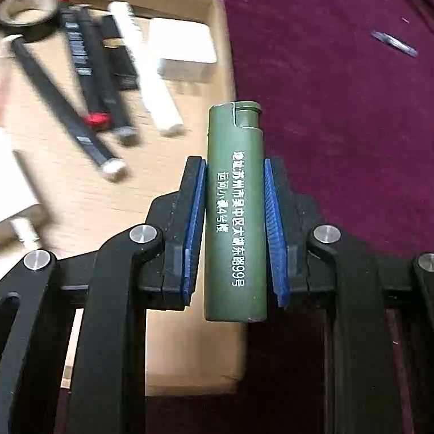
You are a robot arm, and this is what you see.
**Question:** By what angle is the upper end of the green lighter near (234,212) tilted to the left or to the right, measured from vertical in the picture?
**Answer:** Left by 1°.

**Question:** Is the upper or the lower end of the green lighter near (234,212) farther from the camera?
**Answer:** Upper.

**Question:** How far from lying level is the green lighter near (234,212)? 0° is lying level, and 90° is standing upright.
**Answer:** 10°.

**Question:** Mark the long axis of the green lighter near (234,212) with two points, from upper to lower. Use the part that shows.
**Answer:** (232,101) and (236,321)

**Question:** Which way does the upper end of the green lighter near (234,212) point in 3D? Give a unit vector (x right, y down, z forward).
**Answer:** x=0.00, y=-0.98, z=0.21

